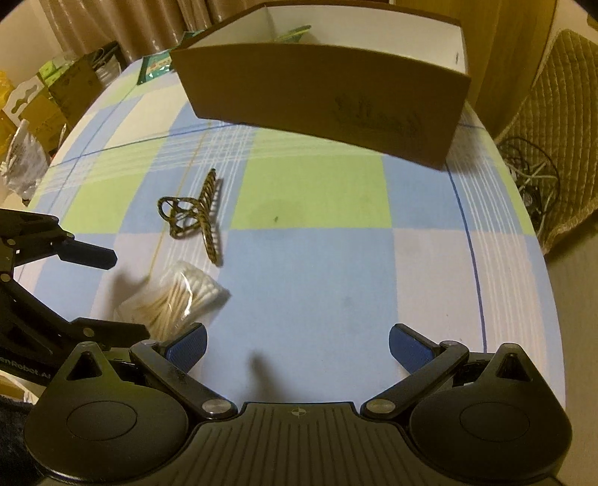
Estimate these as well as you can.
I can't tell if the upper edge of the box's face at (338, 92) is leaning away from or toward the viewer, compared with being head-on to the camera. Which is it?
Toward
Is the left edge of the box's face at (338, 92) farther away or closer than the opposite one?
Farther away
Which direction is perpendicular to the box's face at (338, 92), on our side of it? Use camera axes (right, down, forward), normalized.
[-0.42, 0.82, -0.38]
